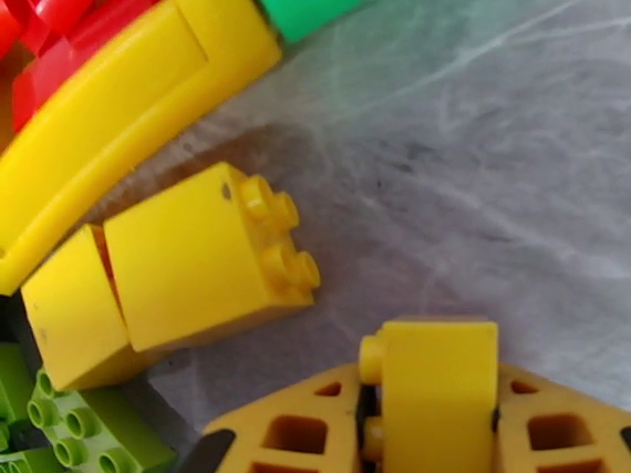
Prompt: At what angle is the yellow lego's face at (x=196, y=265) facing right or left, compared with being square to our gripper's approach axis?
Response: Left by 4 degrees

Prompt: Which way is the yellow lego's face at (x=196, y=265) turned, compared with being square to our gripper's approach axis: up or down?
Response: Up

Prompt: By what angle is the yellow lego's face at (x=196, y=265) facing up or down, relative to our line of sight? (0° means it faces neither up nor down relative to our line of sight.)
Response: Up by 3 degrees

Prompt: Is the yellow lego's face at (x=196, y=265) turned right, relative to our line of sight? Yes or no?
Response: No

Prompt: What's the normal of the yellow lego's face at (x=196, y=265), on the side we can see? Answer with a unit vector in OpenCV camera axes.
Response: (-0.28, -0.10, -0.95)

